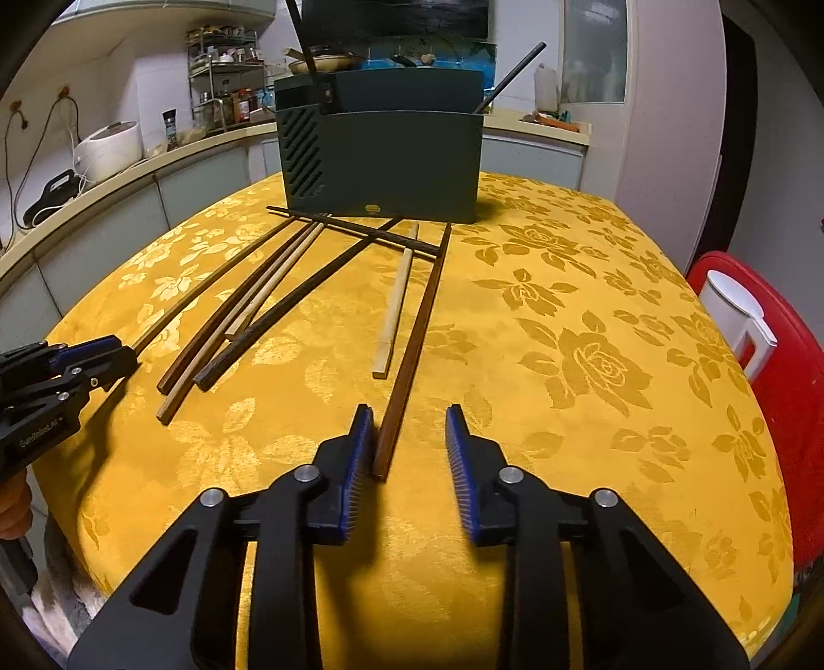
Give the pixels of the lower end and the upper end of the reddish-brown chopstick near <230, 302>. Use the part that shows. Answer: <160, 392> and <312, 221>
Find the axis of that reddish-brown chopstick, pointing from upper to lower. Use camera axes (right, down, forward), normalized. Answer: (-0.15, 0.64, -0.75)
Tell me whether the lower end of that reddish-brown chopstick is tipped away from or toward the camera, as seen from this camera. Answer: Toward.
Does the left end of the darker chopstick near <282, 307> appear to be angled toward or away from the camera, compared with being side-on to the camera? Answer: Toward.
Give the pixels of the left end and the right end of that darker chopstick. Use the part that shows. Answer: <197, 386> and <374, 236>
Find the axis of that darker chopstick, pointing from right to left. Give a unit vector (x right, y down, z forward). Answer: (-0.40, 0.59, -0.70)
